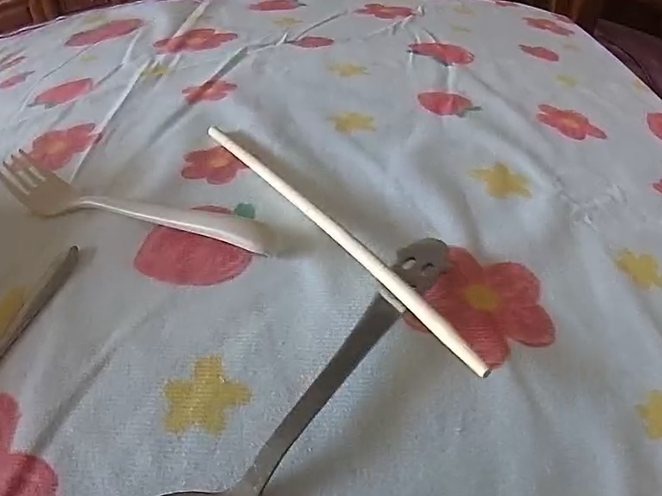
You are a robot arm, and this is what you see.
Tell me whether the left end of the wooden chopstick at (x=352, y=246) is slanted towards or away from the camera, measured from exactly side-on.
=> away from the camera
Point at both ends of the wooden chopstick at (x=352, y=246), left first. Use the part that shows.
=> (x=208, y=128) and (x=486, y=376)
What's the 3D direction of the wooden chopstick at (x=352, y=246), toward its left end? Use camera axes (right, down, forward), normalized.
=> (-0.56, -0.52, 0.65)
